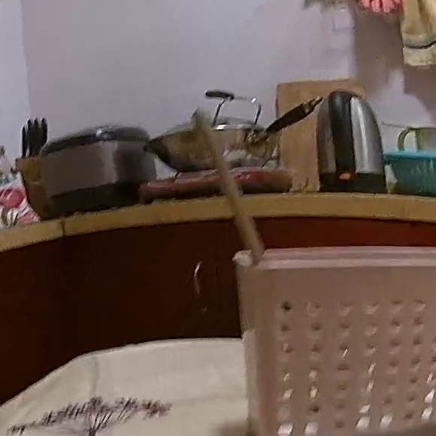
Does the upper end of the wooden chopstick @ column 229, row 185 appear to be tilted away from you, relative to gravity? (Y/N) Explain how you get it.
Ends: upper column 196, row 110; lower column 258, row 261
Axis, lower to upper (right, down, forward): [-0.35, -0.87, -0.35]
Up: [-0.08, -1.00, -0.03]
Result: N
